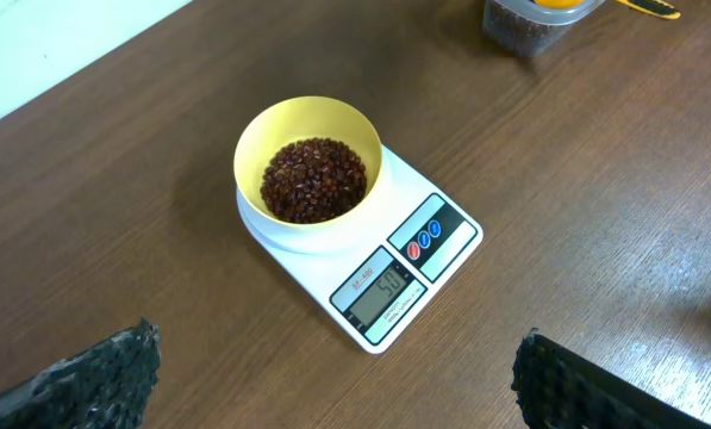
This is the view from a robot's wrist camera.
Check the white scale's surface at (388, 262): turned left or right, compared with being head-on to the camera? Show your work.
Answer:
Normal (right, down, forward): [0.08, -0.34, -0.94]
Result: right
